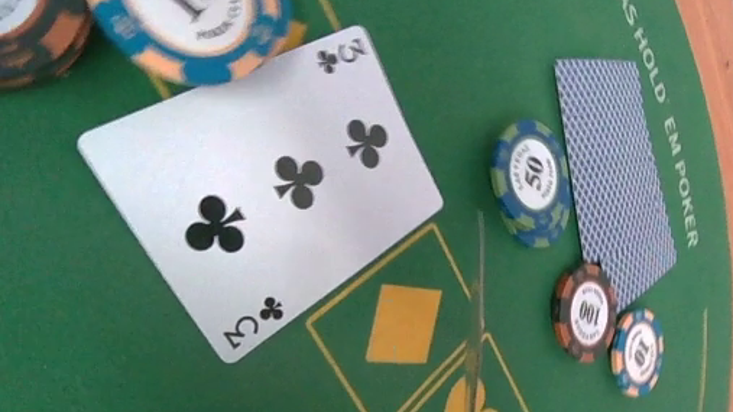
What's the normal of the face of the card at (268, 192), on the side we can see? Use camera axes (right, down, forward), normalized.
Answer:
[0.55, -0.08, -0.83]
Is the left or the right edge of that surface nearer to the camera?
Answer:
the left edge
